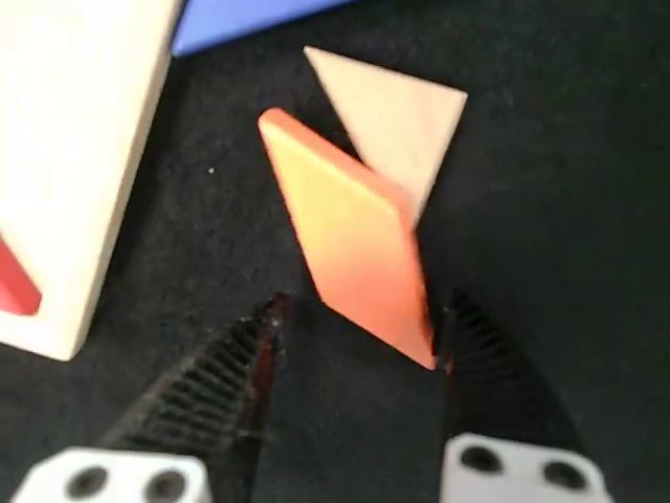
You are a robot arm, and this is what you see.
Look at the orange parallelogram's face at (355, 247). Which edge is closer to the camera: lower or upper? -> upper
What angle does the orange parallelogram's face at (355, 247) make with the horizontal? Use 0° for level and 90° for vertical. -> 26 degrees
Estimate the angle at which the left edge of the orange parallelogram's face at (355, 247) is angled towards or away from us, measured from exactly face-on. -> away by 20 degrees
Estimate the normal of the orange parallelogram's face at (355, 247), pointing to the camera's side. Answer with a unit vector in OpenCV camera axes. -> x=-0.31, y=0.56, z=-0.76
